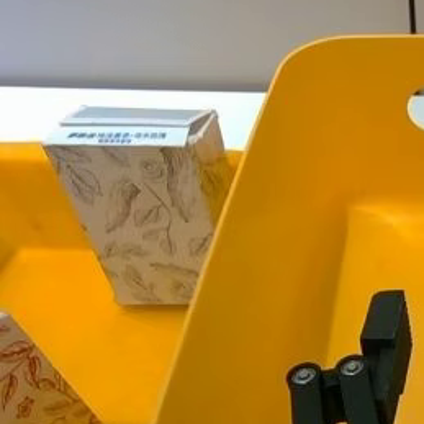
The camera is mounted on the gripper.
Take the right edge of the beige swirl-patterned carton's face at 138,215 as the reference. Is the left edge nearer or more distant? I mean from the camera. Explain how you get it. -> Normal (right, down, forward): x=-0.27, y=0.62, z=-0.74
Result: More distant
